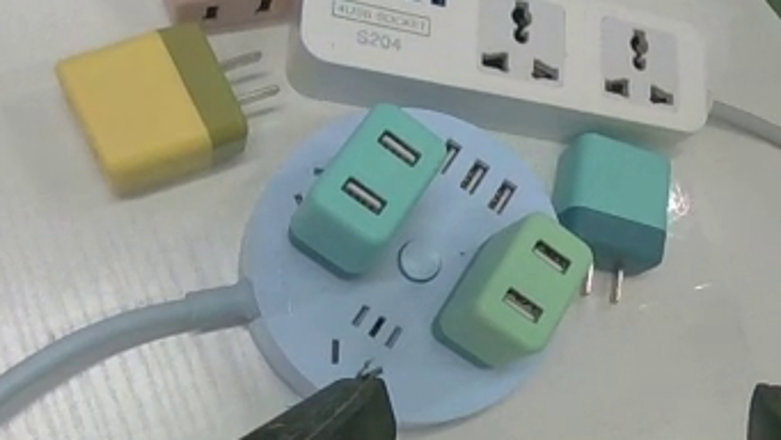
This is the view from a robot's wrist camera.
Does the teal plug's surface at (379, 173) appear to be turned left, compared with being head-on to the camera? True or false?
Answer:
false
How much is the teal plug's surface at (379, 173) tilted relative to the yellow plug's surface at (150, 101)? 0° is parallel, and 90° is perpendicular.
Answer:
3 degrees
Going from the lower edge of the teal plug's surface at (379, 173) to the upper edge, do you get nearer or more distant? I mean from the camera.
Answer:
more distant
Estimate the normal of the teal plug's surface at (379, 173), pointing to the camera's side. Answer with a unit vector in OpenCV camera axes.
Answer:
(0.21, -0.27, -0.94)
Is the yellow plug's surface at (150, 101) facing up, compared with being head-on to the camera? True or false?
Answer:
true
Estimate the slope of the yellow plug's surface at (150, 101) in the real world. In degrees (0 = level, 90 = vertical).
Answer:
3 degrees
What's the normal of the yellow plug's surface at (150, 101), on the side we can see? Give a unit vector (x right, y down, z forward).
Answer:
(0.18, -0.24, -0.95)
